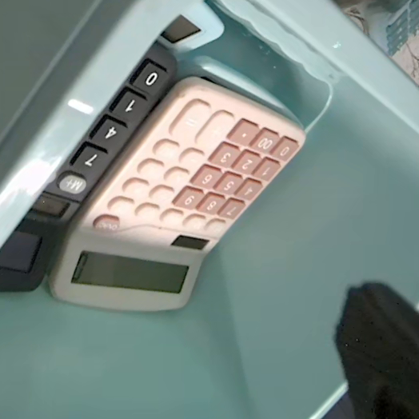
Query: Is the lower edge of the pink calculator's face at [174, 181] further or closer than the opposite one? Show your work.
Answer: Normal (right, down, forward): [0.49, 0.73, -0.48]
Result: further
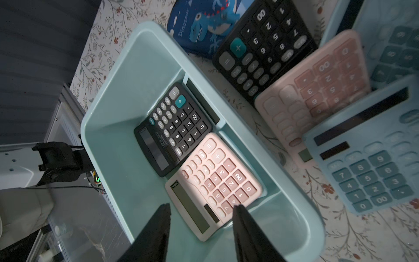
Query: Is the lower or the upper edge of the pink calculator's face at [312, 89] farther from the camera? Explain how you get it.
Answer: Normal (right, down, forward): [0.03, 0.55, -0.83]
Result: lower
